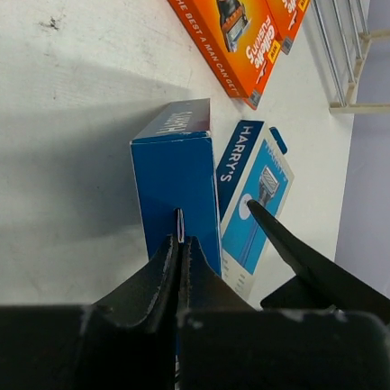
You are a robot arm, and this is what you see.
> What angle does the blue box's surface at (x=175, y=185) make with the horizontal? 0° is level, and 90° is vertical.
52°
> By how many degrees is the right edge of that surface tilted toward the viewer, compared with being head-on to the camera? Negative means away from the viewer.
4
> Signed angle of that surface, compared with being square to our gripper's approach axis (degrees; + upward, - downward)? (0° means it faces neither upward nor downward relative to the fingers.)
31
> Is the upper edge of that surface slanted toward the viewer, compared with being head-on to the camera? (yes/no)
yes
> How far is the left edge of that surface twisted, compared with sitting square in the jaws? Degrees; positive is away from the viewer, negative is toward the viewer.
-1
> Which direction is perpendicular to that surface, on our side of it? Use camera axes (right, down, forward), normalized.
x=-0.01, y=0.32, z=-0.95
